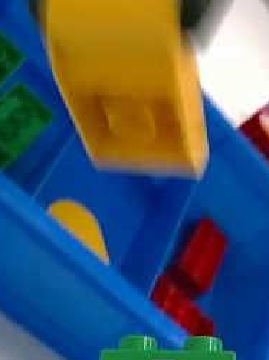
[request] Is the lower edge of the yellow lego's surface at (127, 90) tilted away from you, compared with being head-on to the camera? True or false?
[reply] True
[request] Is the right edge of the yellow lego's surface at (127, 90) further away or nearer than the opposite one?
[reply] Nearer
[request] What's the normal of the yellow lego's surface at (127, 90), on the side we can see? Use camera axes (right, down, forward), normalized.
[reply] (-0.31, 0.41, -0.86)
